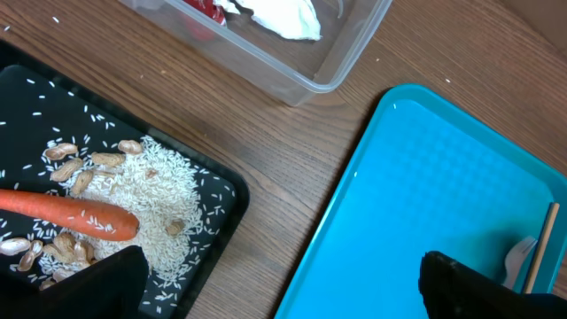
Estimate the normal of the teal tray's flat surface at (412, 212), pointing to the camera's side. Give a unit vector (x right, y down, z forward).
(0.19, -0.08, -0.98)
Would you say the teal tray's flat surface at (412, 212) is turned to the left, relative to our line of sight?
No.
